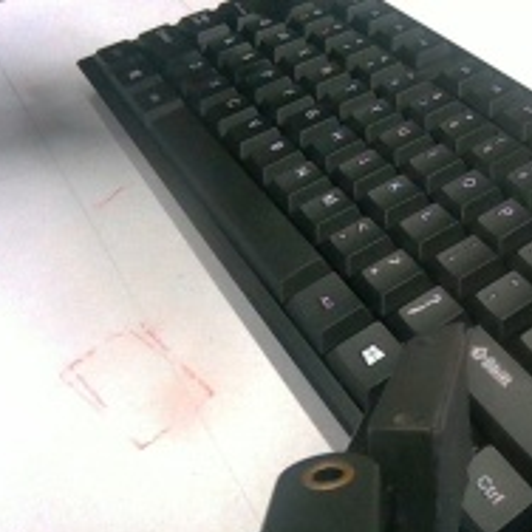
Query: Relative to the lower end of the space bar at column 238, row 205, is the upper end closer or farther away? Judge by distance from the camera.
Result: Farther away
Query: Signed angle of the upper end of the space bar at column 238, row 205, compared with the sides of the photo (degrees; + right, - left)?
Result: -39
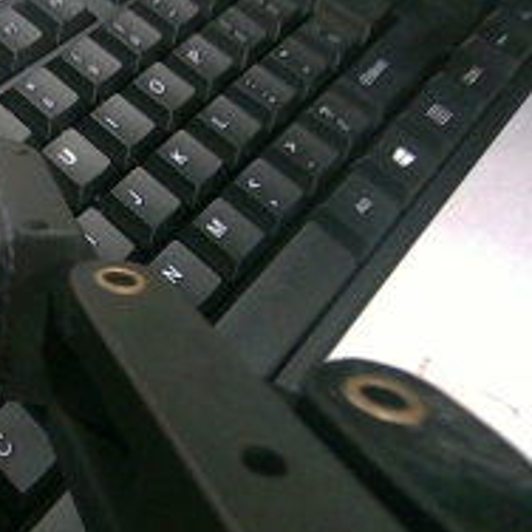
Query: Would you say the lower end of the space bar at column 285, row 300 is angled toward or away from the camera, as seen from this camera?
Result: Toward
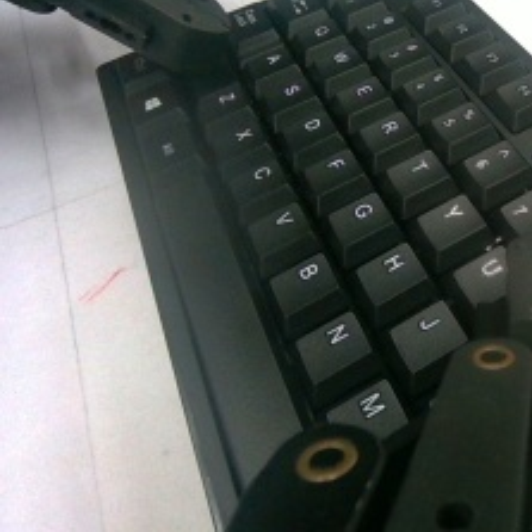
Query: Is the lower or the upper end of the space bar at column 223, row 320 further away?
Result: Upper
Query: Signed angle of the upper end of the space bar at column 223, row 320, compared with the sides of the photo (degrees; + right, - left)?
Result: -19
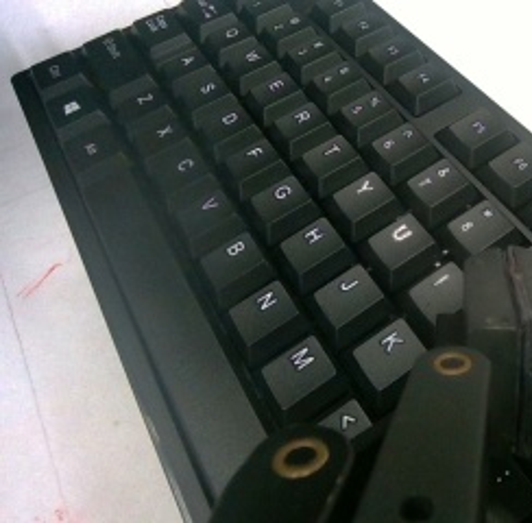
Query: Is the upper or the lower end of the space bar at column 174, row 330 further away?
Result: Upper
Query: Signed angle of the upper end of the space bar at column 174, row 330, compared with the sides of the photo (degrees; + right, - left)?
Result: -26
